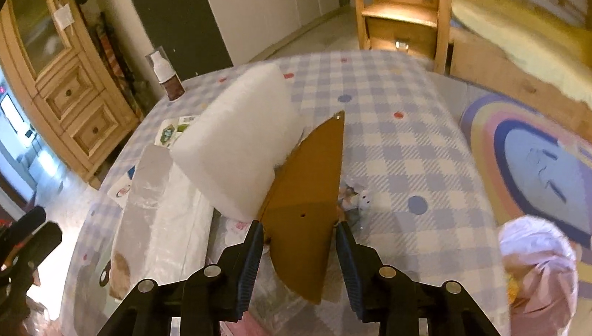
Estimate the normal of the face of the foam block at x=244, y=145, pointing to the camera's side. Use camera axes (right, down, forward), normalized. (0.83, 0.04, -0.55)
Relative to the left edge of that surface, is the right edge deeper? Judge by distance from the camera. yes
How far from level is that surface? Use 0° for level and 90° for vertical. 77°
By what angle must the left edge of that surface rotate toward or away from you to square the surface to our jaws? turn it away from me by 57°
